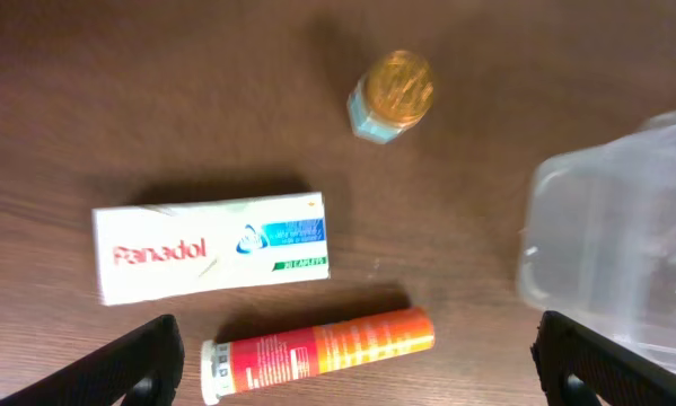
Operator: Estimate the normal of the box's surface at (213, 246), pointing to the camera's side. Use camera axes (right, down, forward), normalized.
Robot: (0.16, 0.02, -0.99)
